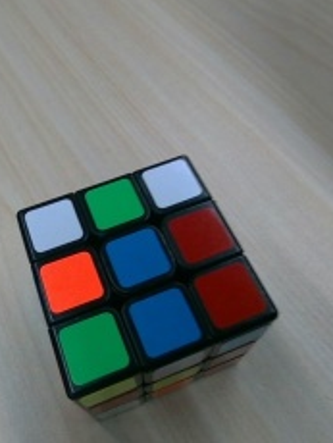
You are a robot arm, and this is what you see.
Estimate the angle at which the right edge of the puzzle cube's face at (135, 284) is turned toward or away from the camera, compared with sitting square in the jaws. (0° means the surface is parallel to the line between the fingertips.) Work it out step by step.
Normal (right, down, forward): x=0.09, y=-0.41, z=-0.91
Line between the fingertips: x=0.99, y=0.00, z=0.11
Result: 1° toward.
